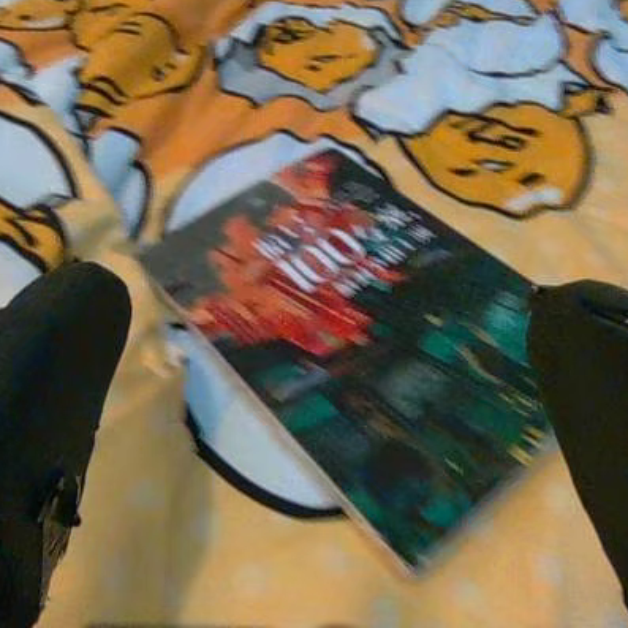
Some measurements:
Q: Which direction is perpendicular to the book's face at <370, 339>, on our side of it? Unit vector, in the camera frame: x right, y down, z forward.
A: [0.01, -0.60, -0.80]
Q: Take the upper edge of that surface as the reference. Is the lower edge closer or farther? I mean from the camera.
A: closer
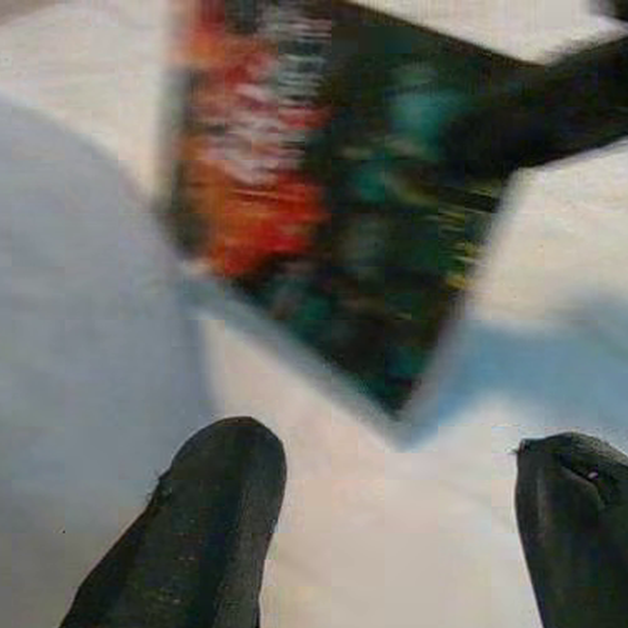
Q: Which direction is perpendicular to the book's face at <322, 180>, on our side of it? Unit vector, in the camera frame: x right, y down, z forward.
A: [-0.72, 0.15, -0.68]
